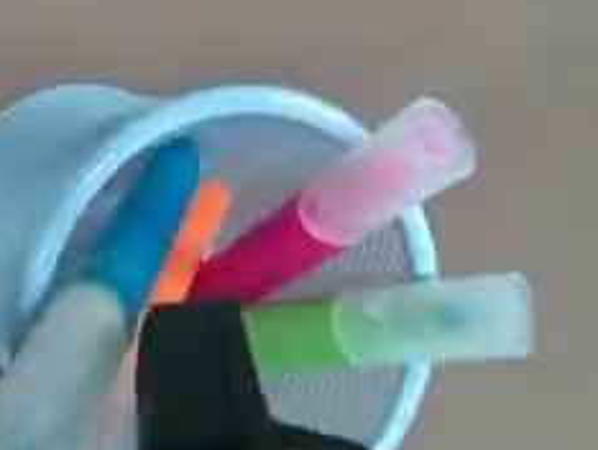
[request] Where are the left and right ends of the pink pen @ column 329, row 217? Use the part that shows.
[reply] column 194, row 304 and column 465, row 128
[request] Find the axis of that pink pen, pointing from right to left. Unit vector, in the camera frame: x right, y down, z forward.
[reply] [-0.67, 0.45, 0.60]
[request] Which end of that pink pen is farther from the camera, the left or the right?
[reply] the left end
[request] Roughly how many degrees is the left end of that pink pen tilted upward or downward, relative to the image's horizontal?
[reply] downward by 33°
